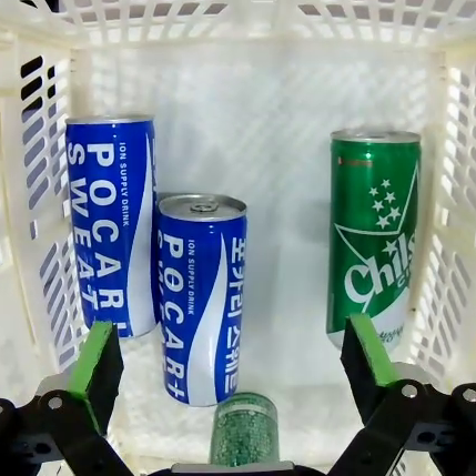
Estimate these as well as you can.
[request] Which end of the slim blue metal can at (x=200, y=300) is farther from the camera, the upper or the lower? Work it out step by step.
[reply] Ends: upper (x=205, y=194); lower (x=198, y=405)
Axis, lower to upper (right, down, forward): (0.07, -0.93, -0.35)
Result: lower
